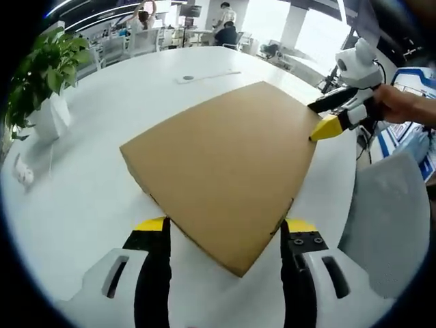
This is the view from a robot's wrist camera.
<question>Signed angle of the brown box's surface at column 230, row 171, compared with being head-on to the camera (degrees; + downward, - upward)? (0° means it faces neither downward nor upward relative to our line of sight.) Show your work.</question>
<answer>Normal (right, down, forward): [0.15, -0.56, -0.82]
Result: -32</answer>
